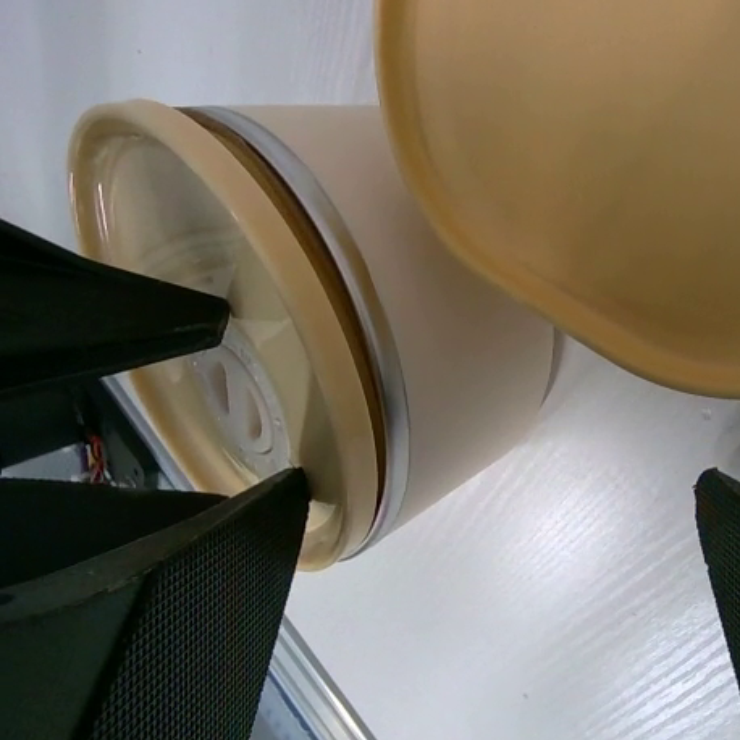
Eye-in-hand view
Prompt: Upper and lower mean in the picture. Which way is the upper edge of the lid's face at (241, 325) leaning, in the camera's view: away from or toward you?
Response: toward me

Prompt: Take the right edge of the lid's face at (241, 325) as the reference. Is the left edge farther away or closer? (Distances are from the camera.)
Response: farther away

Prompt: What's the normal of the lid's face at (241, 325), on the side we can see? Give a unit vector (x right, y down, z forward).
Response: [-0.76, 0.40, -0.51]

